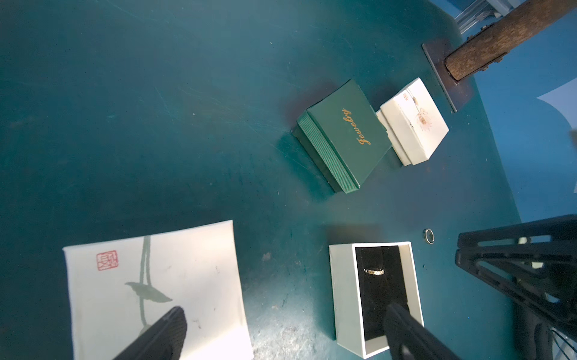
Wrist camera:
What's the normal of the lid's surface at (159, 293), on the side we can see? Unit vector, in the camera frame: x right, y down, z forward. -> x=0.46, y=-0.24, z=-0.85
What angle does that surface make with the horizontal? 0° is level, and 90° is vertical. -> 0 degrees
